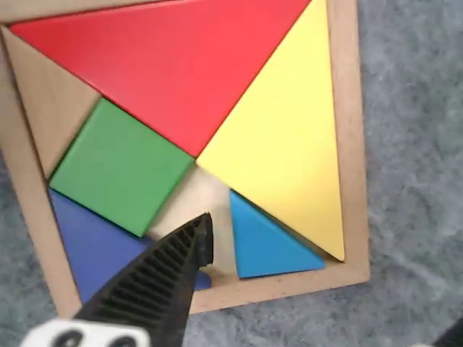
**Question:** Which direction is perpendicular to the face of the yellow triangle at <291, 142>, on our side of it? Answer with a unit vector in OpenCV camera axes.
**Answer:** (0.04, 0.19, -0.98)

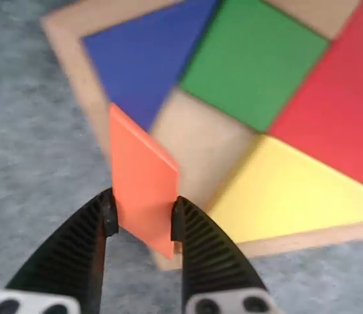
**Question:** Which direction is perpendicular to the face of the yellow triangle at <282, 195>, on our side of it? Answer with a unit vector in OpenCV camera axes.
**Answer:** (0.03, 0.44, -0.90)

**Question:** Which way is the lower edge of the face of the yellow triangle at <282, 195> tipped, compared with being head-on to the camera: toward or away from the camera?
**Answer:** Away

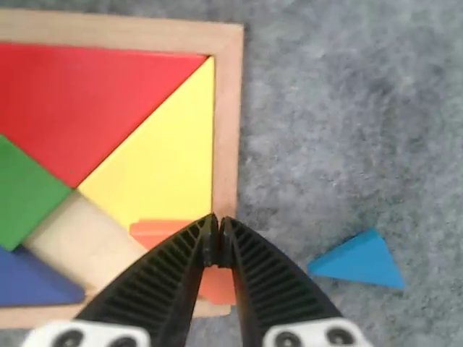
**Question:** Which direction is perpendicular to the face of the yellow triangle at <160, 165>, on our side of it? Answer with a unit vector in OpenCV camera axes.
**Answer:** (0.09, 0.29, -0.95)

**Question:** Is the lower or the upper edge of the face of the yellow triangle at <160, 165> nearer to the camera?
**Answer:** Upper

